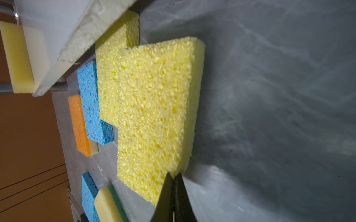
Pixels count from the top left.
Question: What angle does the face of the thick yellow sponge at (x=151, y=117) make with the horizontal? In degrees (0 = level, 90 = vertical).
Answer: 5 degrees

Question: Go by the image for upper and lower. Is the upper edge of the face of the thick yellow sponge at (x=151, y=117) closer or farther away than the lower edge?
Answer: closer

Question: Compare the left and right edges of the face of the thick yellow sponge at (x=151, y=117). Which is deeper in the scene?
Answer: left

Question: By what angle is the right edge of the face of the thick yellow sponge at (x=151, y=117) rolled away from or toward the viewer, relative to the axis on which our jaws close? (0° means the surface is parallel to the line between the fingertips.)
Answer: 34 degrees toward

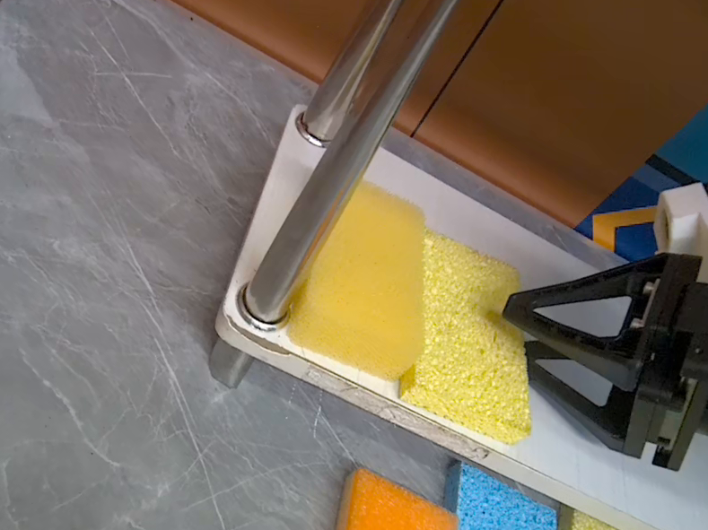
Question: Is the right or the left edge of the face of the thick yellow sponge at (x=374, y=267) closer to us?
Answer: left

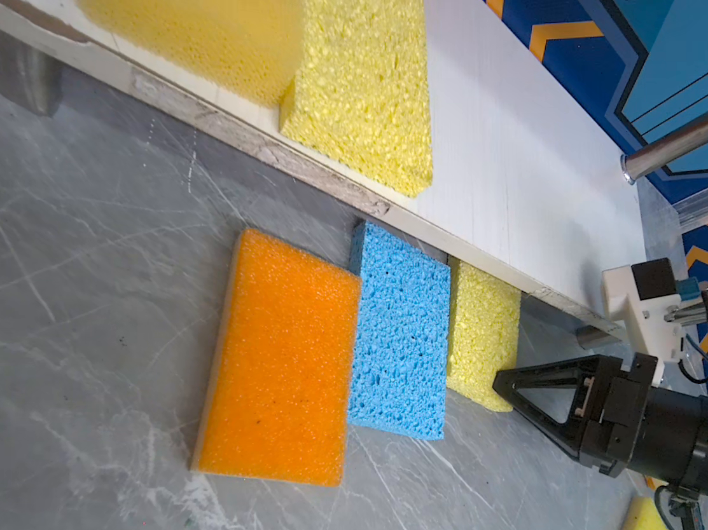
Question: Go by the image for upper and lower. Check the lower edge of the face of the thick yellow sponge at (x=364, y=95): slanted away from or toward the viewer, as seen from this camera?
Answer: toward

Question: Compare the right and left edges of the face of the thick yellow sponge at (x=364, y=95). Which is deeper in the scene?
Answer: right

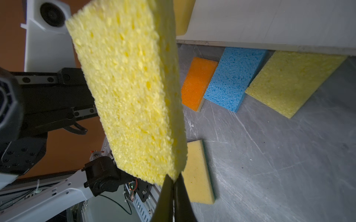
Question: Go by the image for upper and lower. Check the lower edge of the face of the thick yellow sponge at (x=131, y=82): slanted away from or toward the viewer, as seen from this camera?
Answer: away

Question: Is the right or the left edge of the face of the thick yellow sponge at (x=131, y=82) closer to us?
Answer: right

